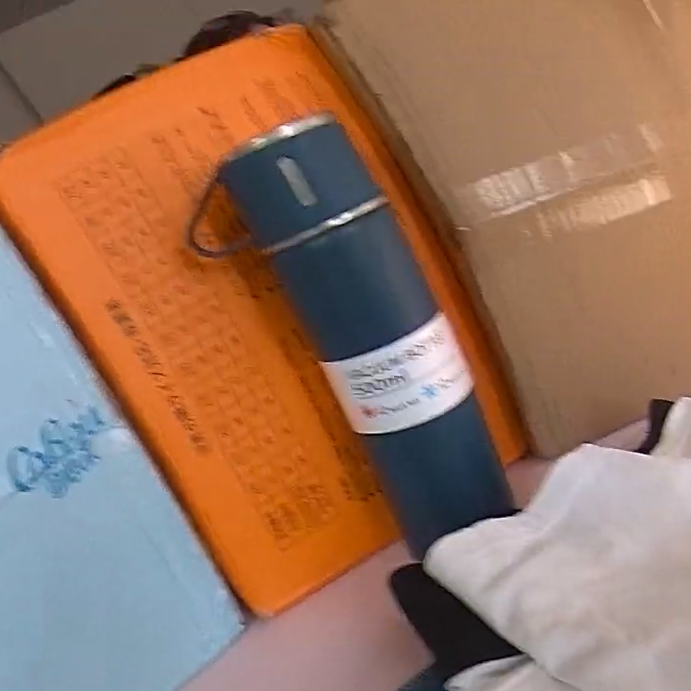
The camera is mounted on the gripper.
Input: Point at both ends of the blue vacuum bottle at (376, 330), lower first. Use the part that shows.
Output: (463, 541) and (267, 131)
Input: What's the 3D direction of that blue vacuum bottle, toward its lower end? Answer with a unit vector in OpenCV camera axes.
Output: (0.41, 0.88, 0.22)
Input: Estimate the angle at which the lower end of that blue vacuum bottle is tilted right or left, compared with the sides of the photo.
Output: 26° right.
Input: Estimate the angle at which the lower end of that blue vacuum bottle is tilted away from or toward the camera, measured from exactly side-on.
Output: 14° away.
